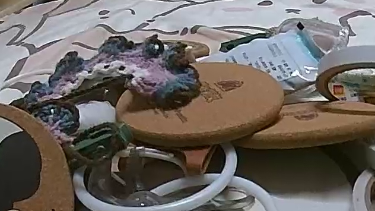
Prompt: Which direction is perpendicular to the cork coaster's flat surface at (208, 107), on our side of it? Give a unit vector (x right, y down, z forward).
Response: x=-0.09, y=-0.87, z=-0.48

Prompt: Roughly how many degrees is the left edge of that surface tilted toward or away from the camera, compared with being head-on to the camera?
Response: 6 deg away from the camera.

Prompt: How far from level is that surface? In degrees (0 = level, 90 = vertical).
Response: 3 deg.

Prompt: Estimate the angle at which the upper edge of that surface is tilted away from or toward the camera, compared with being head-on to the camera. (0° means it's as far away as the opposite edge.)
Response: 60 deg away from the camera.

